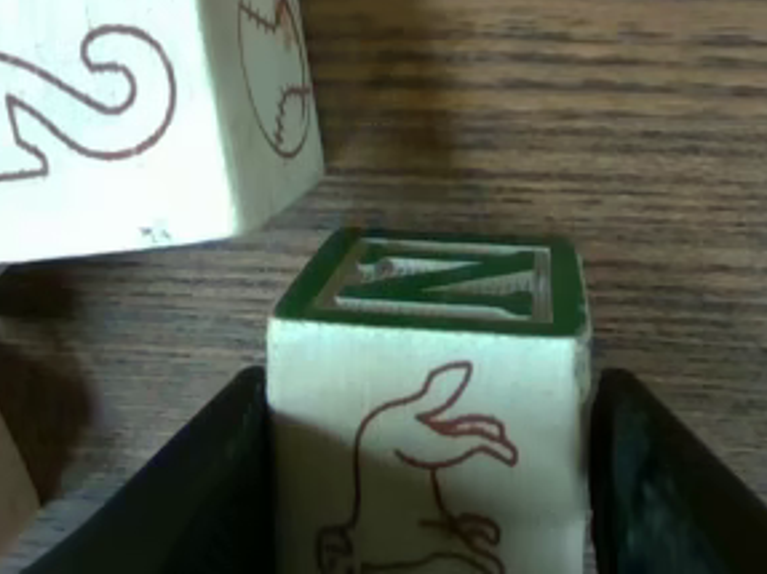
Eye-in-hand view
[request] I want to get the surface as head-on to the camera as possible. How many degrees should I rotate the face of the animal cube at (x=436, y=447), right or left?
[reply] turn it 8 deg right
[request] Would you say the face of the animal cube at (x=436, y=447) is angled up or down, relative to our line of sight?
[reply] down
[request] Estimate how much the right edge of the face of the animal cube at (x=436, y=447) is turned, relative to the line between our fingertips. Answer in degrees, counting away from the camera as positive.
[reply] -7
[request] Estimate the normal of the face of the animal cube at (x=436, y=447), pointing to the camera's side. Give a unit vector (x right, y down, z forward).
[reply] x=-0.19, y=0.33, z=-0.92
